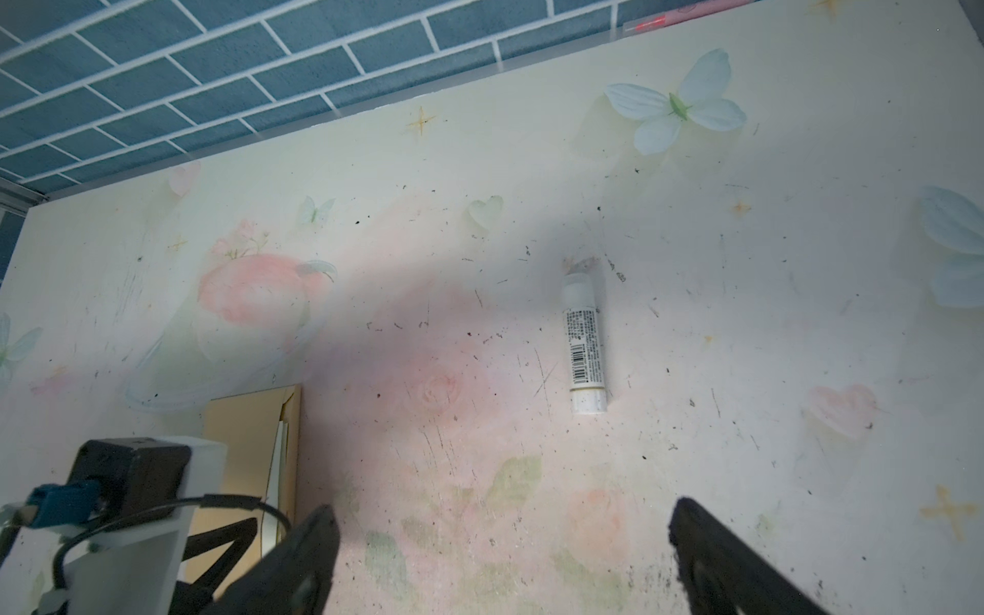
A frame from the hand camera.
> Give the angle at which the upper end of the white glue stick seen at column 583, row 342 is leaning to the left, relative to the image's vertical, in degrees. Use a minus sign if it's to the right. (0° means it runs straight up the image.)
6
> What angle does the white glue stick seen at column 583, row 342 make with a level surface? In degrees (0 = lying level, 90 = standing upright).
1 degree
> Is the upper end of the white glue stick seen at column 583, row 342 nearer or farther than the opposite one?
farther
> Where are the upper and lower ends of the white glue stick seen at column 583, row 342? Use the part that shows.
column 576, row 272 and column 590, row 414
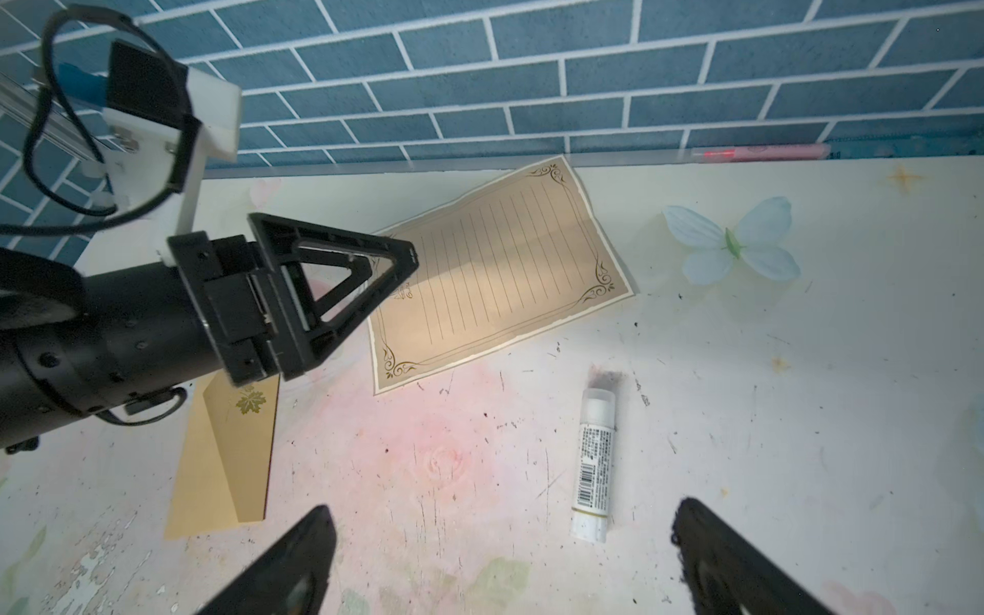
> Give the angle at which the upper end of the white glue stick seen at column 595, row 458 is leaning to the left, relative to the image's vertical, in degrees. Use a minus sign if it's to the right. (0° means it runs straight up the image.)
-3
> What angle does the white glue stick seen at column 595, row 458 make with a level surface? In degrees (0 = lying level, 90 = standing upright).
0 degrees
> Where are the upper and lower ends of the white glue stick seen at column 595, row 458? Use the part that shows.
column 599, row 384 and column 590, row 542
